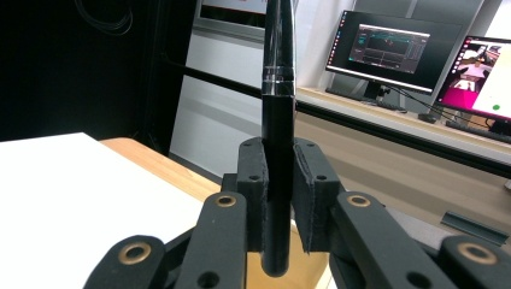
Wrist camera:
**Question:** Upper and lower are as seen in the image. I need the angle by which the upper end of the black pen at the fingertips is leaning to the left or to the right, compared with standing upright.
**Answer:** left by 15 degrees

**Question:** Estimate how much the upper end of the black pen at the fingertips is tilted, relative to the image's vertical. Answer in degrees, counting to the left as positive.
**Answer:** 0

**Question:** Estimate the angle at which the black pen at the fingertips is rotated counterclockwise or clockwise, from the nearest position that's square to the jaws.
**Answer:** CCW by 1 degree

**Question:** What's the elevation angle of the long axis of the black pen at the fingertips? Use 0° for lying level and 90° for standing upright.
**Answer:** 73 degrees

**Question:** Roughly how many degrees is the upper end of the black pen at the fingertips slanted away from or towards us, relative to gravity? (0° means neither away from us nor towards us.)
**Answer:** away by 8 degrees

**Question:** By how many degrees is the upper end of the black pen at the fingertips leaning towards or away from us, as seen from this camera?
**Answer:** towards by 9 degrees

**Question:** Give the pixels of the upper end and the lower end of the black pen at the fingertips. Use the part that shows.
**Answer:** 280,0 and 278,276

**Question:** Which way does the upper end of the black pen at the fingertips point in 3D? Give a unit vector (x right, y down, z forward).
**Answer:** (-0.01, -0.99, -0.14)

